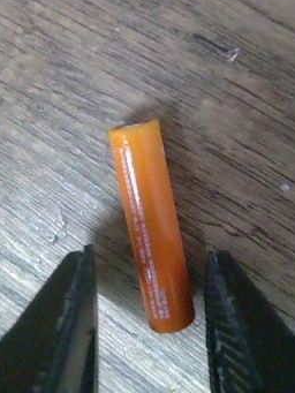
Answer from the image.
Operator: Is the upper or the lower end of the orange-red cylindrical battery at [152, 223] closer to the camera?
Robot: The upper end.
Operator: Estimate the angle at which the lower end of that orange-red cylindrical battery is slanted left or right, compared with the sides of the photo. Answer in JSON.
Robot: {"direction": "right", "degrees": 11}
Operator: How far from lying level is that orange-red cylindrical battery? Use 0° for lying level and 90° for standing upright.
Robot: 0°.
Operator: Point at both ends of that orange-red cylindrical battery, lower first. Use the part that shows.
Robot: [173, 331] and [133, 124]
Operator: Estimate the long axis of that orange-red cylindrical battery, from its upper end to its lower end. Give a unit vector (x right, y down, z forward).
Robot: x=0.19, y=0.94, z=0.28
